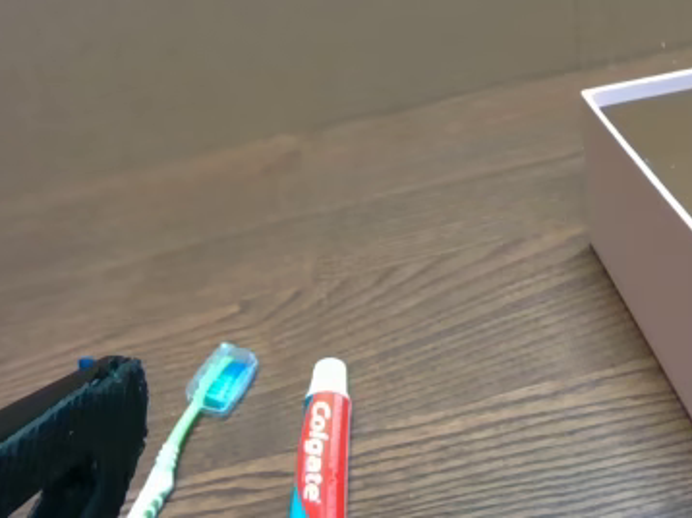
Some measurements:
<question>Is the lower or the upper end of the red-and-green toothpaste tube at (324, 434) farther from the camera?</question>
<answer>Upper</answer>
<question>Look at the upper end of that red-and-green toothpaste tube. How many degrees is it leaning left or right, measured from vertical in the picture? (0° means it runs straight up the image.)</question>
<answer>Right by 5 degrees</answer>
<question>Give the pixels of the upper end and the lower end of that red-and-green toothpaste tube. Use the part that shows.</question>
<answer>(331, 358) and (316, 517)</answer>
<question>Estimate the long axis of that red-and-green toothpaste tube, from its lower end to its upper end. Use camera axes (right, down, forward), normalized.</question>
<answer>x=0.05, y=-0.69, z=0.72</answer>
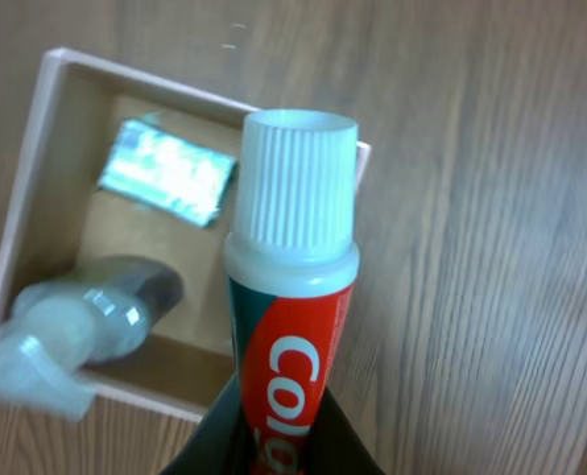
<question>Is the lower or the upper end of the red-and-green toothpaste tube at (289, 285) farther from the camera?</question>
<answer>Lower</answer>
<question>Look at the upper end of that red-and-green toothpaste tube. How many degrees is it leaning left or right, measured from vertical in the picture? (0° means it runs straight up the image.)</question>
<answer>Right by 6 degrees</answer>
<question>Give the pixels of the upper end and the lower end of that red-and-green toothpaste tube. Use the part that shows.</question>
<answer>(307, 110) and (270, 474)</answer>
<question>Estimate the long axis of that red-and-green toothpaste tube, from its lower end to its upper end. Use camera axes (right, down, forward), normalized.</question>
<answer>x=0.10, y=-0.97, z=-0.22</answer>
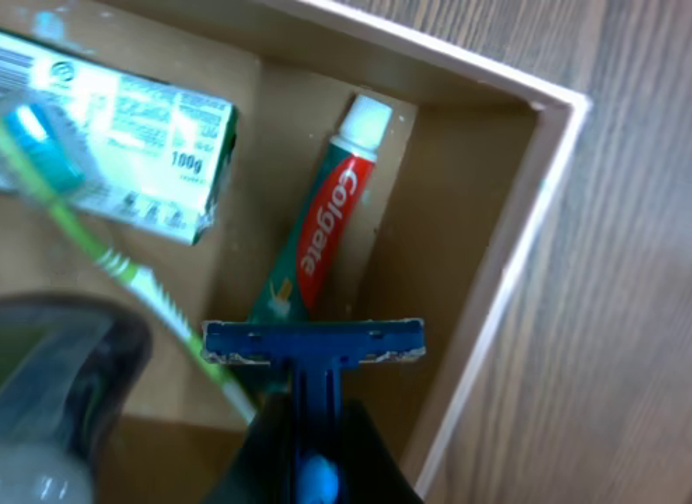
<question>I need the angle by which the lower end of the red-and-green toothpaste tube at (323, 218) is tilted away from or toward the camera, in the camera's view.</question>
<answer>Away by 8 degrees</answer>
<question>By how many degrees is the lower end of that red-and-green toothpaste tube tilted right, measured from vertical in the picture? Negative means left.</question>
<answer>-24</answer>
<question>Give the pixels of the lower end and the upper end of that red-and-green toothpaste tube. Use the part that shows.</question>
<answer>(272, 331) and (376, 100)</answer>
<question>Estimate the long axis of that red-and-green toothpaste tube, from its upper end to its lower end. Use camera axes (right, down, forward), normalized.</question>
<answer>x=-0.42, y=0.89, z=0.17</answer>
